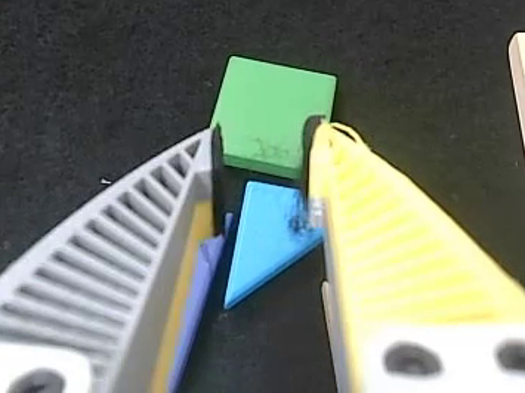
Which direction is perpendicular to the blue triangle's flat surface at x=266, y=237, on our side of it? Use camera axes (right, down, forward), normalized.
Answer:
[0.06, -0.34, -0.94]
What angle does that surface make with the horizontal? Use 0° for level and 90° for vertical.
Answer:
2°
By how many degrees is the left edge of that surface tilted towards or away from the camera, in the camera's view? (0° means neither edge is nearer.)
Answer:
4° towards the camera
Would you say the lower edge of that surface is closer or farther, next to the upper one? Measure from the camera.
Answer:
Closer
